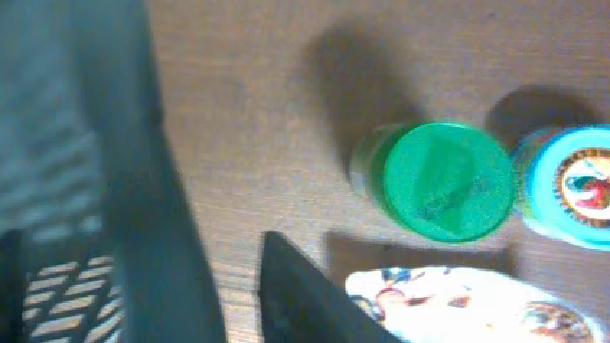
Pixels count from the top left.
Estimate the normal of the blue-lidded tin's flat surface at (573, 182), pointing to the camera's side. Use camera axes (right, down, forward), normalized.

[0.19, 0.10, -0.98]

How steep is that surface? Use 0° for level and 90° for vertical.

4 deg.

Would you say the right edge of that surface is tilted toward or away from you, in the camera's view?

Away.

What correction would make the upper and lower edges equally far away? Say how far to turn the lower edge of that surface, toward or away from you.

Turn it toward me by 6 deg.

